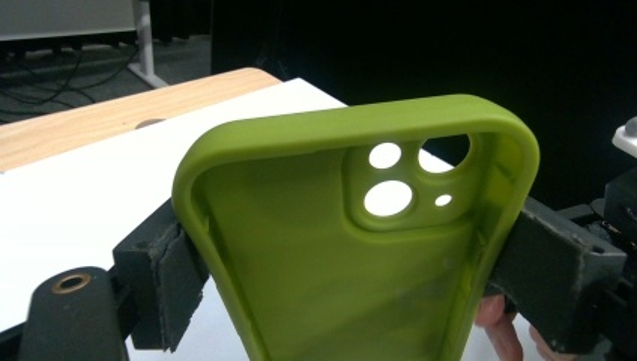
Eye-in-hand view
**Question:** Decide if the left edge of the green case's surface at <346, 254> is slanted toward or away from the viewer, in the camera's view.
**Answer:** toward

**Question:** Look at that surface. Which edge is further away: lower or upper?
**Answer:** lower

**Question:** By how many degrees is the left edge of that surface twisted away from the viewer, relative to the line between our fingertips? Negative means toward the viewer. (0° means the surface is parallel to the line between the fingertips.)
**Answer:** -6

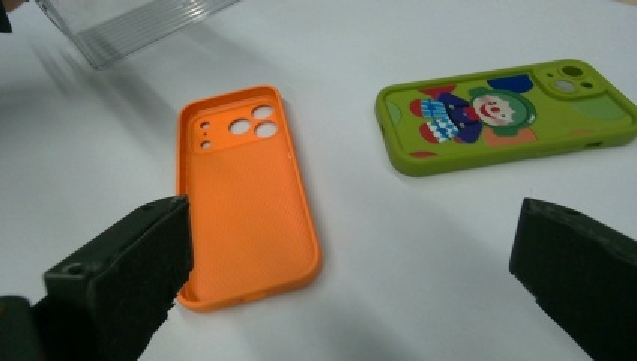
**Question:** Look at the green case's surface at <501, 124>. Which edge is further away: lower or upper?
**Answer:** upper

